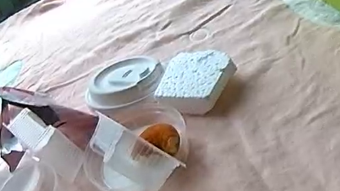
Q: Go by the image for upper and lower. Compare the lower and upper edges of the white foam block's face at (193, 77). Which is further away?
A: upper
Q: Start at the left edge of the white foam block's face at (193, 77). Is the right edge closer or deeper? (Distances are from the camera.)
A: closer
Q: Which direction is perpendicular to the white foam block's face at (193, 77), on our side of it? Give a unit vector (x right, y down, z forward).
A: (-0.36, -0.70, -0.61)
